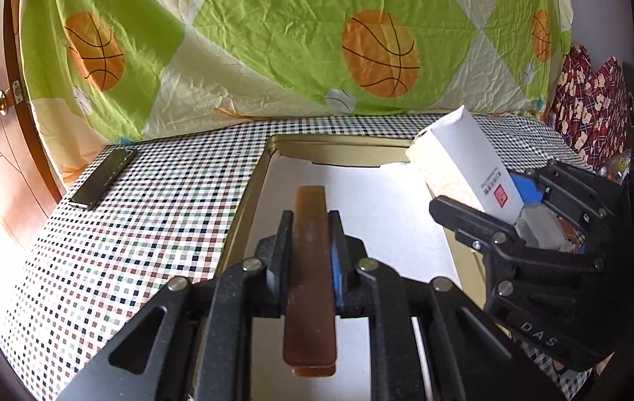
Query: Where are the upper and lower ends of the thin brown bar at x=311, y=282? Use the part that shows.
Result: x=311, y=186 and x=311, y=377
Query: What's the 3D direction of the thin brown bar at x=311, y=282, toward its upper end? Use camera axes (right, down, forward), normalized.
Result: x=-0.02, y=-0.60, z=0.80
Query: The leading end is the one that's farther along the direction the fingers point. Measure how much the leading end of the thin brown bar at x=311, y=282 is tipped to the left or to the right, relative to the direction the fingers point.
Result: right by 1°
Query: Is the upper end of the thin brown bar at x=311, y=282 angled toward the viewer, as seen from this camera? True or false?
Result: false
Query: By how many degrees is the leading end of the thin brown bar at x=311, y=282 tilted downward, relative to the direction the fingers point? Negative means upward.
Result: -11
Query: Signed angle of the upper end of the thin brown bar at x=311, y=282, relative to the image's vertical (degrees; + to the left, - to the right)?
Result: 0
